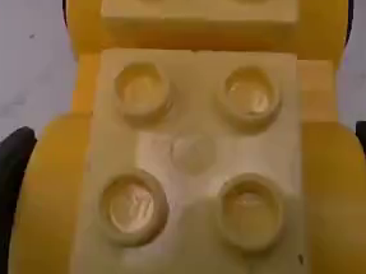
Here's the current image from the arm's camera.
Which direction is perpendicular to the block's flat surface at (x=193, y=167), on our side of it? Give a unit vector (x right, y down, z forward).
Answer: (-0.06, -0.24, -0.97)
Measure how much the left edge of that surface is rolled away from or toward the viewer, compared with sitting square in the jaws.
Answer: 2 degrees away
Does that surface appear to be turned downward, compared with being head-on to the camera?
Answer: No
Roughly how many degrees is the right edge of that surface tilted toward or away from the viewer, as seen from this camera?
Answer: 3 degrees toward
